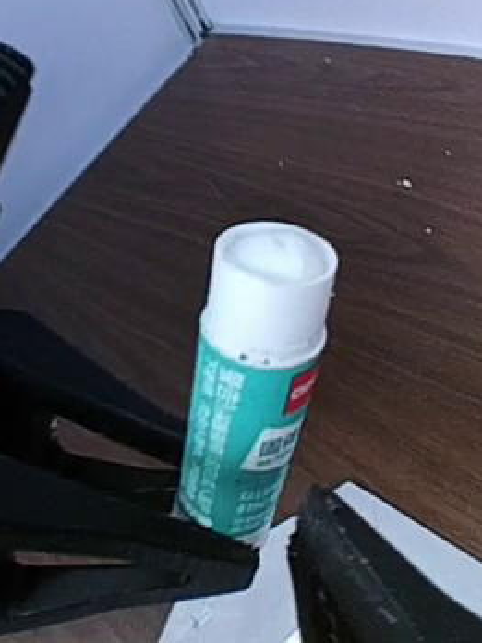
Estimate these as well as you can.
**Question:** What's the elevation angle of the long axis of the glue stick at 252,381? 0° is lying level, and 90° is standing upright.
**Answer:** 56 deg

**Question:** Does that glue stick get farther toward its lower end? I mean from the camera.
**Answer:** yep

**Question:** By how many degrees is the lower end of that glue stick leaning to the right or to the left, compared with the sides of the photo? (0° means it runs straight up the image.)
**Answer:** 10 deg left

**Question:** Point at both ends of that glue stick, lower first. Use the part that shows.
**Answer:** 218,538 and 277,222

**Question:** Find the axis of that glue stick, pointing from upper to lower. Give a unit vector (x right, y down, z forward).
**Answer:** (-0.12, 0.84, 0.53)

